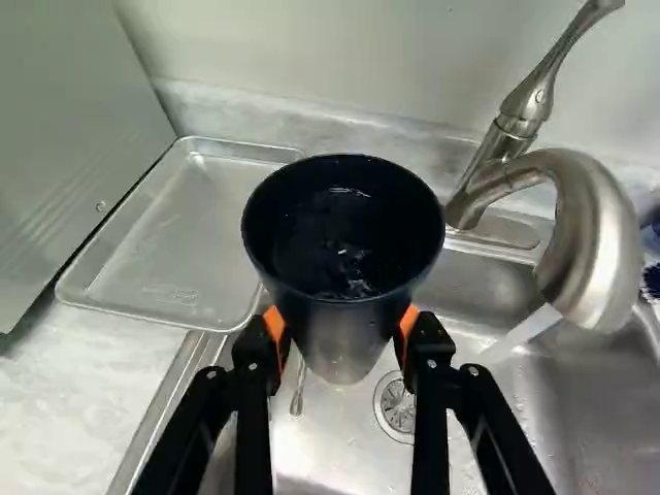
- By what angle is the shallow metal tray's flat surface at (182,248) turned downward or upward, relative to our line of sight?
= Up by 39°.
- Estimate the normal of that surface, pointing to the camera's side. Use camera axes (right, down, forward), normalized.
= x=0.01, y=-0.58, z=-0.81
